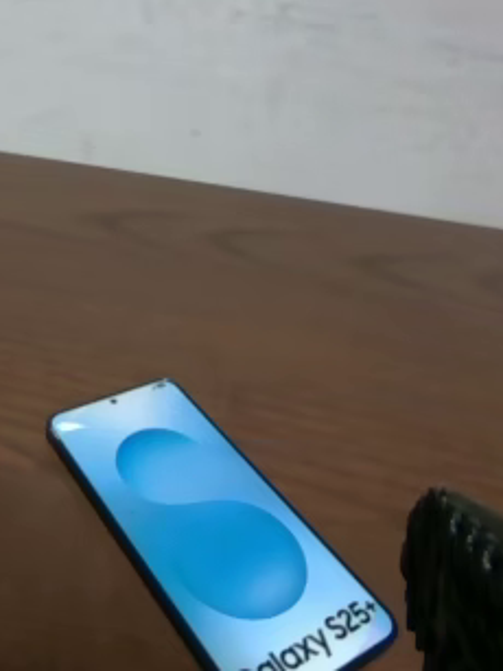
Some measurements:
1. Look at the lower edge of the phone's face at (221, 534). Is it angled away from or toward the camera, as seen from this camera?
Toward the camera
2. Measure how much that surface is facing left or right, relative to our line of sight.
Right by 14 degrees
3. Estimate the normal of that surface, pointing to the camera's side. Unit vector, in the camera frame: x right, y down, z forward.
[0.21, -0.79, -0.58]
